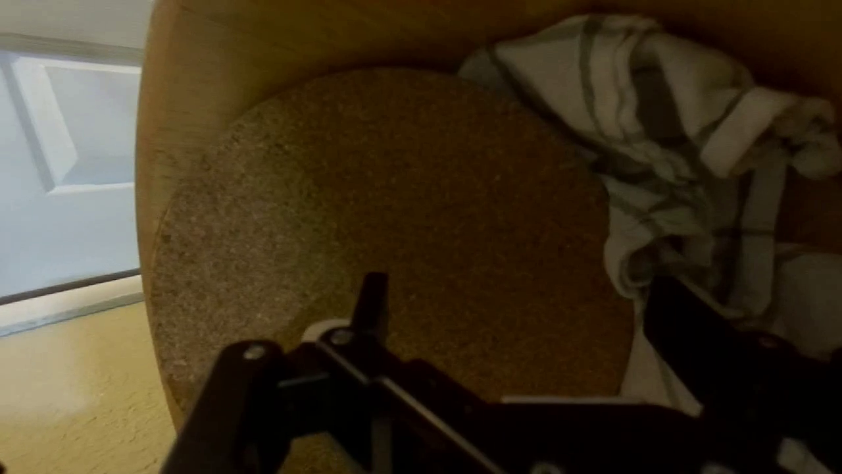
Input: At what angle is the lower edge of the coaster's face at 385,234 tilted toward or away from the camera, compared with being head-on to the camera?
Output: 6 degrees away
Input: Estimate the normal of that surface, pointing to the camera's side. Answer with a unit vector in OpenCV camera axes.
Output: (0.12, 0.11, -0.99)
